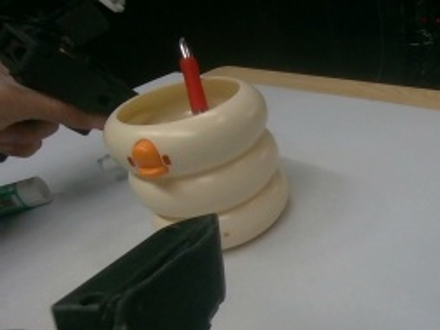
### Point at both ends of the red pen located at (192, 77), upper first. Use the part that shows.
(182, 38) and (201, 113)

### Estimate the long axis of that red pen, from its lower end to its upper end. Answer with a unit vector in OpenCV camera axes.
(-0.21, -0.97, 0.12)

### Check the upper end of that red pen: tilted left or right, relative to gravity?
right

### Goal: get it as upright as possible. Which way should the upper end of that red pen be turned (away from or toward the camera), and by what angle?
turn it toward the camera by 34°

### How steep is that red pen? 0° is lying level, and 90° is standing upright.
55°

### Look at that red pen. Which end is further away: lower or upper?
upper

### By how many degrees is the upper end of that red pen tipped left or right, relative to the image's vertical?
left by 14°

